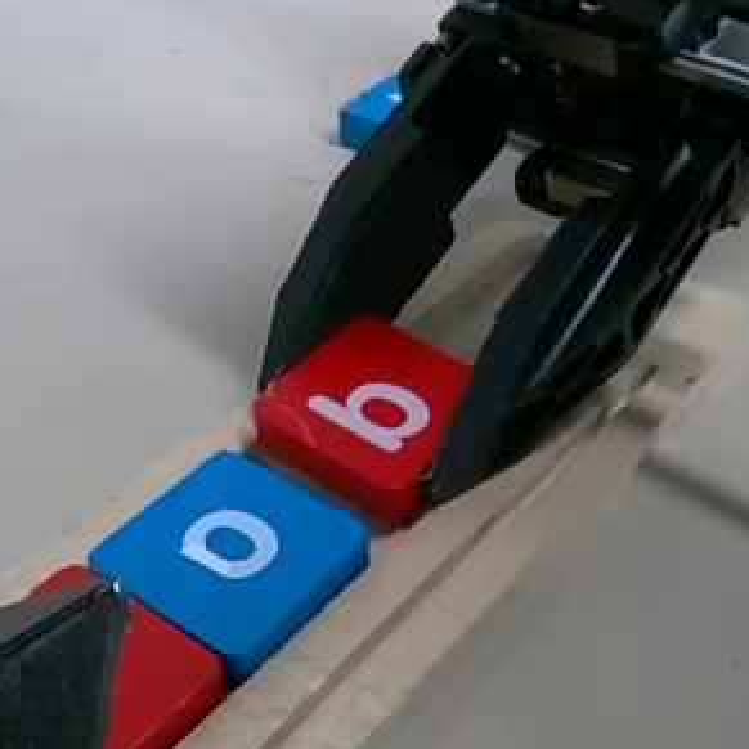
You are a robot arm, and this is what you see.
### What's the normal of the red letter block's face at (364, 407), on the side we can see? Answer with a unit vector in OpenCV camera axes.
(0.02, -0.74, -0.67)

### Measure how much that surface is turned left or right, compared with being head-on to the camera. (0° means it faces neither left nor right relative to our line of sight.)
1 degree right

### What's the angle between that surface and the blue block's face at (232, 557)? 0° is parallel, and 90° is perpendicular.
6 degrees

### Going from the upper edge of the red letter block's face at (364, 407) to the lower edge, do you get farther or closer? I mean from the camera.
closer

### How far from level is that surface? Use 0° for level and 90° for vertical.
6 degrees

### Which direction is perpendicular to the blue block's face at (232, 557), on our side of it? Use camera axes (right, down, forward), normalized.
(0.02, -0.81, -0.58)

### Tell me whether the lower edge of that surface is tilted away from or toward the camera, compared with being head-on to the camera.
toward

